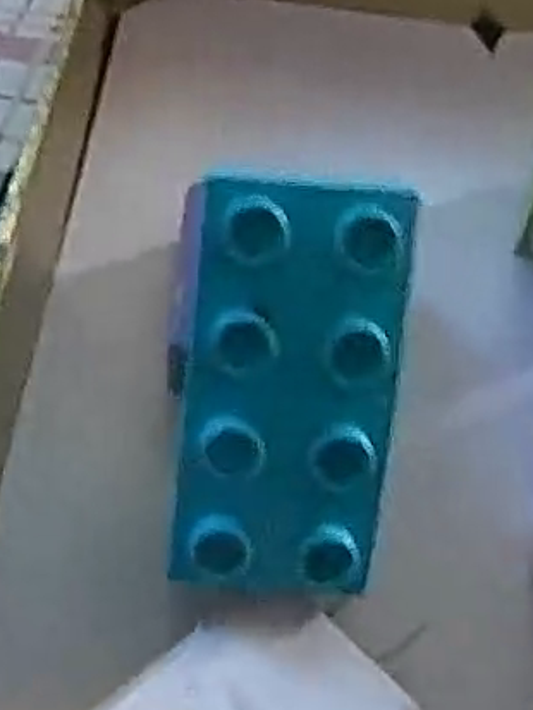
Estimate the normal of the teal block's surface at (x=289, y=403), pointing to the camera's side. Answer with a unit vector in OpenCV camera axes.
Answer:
x=0.03, y=0.23, z=-0.97
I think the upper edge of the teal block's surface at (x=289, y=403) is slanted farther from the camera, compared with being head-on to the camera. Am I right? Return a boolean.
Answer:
False
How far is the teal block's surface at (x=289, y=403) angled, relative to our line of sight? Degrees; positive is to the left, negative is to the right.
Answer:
-3
